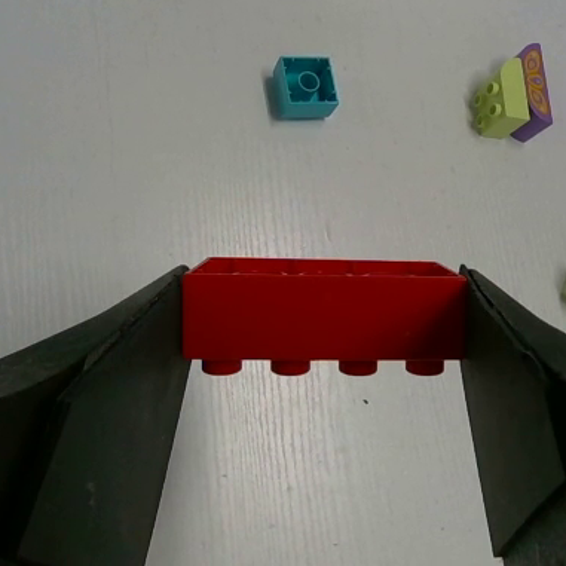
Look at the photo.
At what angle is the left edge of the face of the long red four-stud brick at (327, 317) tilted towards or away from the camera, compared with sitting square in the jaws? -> towards by 3 deg
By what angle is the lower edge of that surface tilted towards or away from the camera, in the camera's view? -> away by 9 deg
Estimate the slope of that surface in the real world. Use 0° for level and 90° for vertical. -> 24 deg
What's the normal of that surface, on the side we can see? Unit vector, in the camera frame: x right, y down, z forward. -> [-0.06, 0.10, -0.99]
